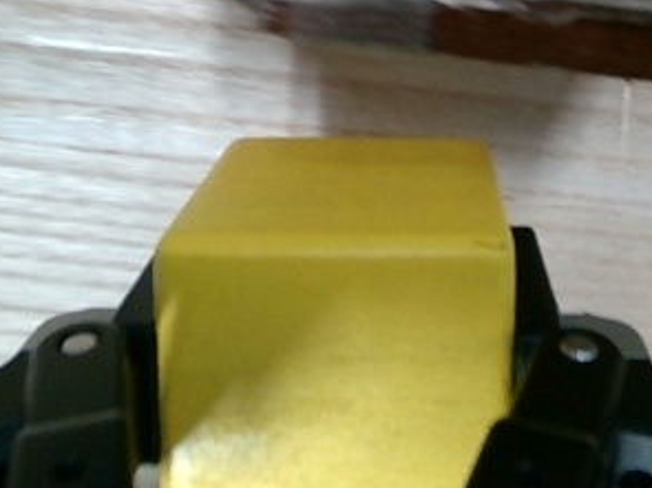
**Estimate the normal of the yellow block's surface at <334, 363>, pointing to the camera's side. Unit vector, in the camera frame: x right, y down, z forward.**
x=-0.06, y=0.40, z=-0.92

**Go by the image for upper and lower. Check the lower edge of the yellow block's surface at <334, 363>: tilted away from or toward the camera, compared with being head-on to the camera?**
away

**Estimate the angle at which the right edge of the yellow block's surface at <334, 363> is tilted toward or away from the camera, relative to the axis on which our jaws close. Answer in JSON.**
{"direction": "away", "degrees": 2}

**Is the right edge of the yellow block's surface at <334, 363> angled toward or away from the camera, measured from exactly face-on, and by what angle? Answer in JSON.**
{"direction": "toward", "degrees": 3}

